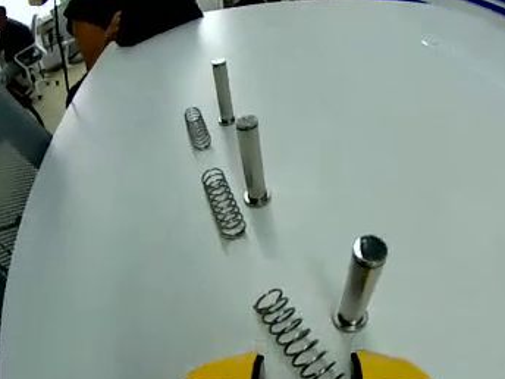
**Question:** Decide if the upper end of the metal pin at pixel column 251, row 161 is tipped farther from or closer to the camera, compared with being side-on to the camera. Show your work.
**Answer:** Ends: upper column 245, row 115; lower column 259, row 206
Axis, lower to upper (right, down, forward): x=-0.12, y=-0.70, z=-0.70
Result: Closer to the camera

